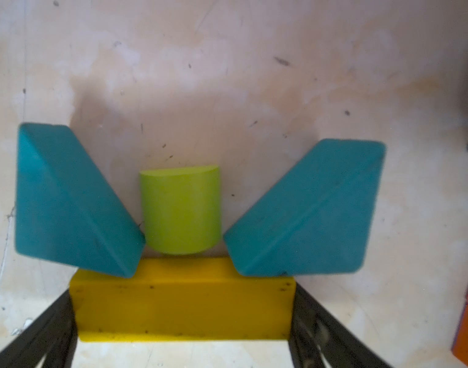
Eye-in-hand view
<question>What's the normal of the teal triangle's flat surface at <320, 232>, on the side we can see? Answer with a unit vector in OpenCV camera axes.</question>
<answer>[0.25, 0.19, -0.95]</answer>
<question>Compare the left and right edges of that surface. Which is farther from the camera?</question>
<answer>Right.</answer>
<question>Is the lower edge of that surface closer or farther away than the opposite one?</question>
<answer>Farther away.</answer>
